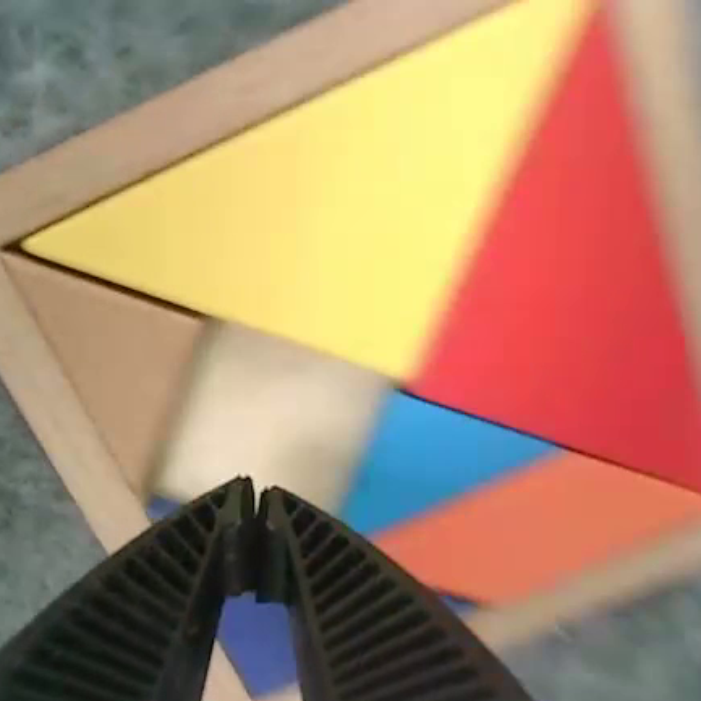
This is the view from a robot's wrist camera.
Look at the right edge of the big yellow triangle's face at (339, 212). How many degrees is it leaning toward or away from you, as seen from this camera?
6° away

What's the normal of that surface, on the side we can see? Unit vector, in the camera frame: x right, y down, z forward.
x=0.12, y=0.23, z=-0.97

